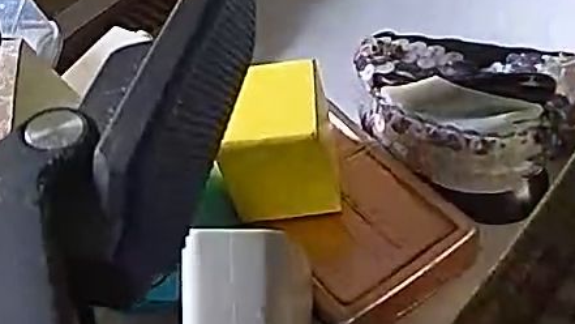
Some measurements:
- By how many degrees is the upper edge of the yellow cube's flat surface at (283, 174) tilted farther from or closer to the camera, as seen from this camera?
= Closer to the camera by 49 degrees
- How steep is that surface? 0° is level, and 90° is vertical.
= 88 degrees
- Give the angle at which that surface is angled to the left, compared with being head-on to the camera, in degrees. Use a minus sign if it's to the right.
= 1
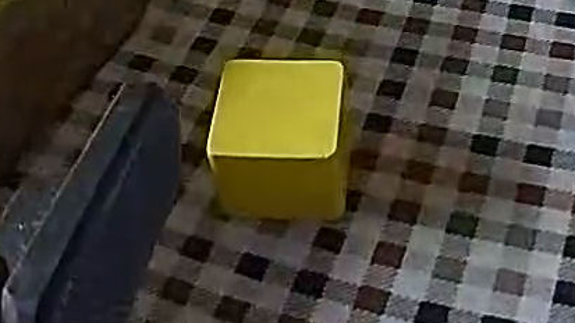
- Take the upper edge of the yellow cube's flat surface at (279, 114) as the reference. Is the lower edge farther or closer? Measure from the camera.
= Closer
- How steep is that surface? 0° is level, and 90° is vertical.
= 0 degrees
